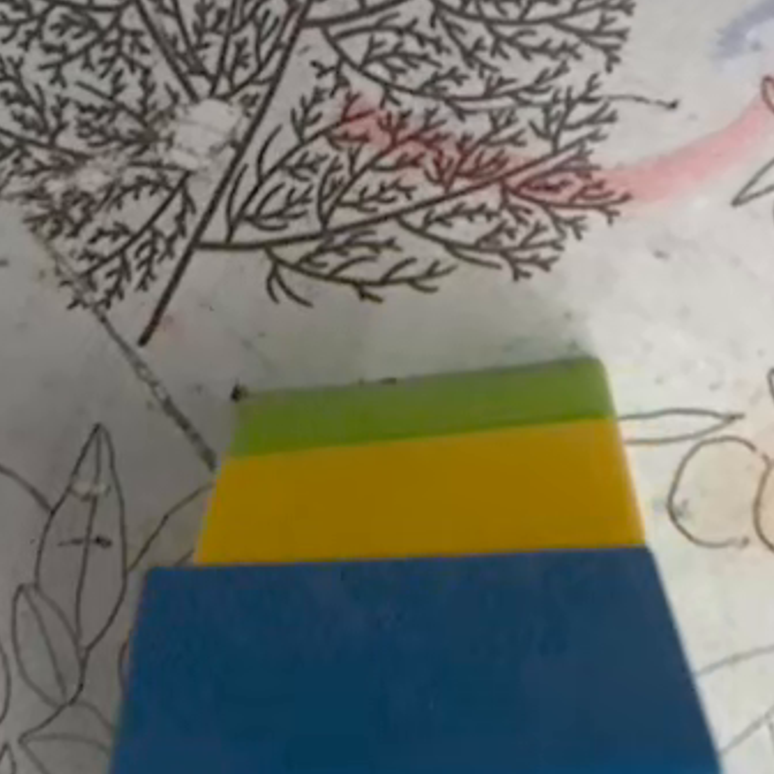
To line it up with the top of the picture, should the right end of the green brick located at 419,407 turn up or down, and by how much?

Turn it down by 6 degrees

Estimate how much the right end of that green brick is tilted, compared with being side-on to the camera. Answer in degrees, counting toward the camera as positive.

-1

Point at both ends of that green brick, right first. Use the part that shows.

608,386 and 229,429

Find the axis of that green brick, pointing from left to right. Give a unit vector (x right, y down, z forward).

x=0.99, y=-0.10, z=0.00

